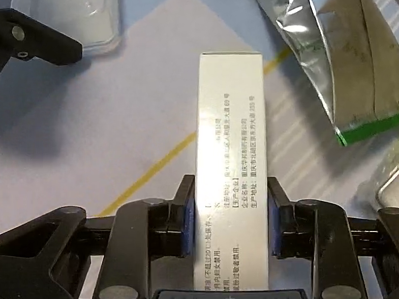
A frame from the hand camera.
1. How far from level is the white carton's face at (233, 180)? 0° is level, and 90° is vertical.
3 degrees
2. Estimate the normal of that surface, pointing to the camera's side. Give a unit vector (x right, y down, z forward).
(-0.09, -0.22, -0.97)
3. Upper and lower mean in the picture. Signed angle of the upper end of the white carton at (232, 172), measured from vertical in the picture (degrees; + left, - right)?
0
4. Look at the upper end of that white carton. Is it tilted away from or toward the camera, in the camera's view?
away
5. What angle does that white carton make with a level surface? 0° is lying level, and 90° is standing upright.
0 degrees
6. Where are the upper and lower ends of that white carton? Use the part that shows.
(232, 52) and (232, 291)
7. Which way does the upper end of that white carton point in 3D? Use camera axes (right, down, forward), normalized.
(0.02, -0.97, 0.22)
